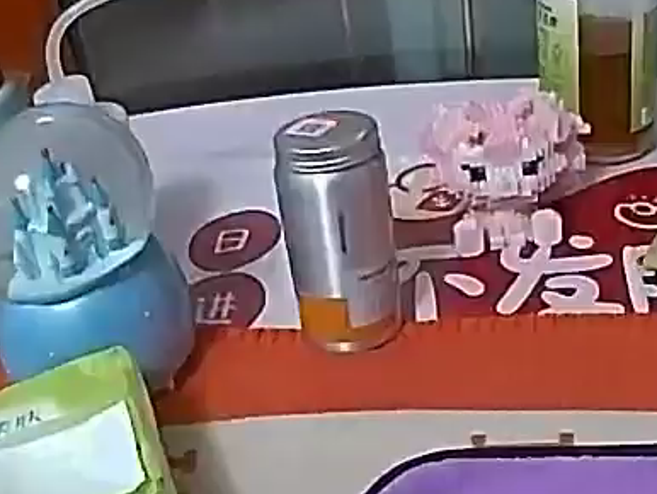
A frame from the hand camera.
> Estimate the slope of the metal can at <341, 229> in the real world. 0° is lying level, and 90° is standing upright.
81 degrees.
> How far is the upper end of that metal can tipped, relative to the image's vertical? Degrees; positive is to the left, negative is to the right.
6
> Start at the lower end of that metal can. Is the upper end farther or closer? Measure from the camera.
Closer.
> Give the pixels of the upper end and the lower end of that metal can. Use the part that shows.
<328, 110> and <354, 349>
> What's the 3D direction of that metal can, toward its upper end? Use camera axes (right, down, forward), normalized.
x=-0.11, y=-0.90, z=-0.41
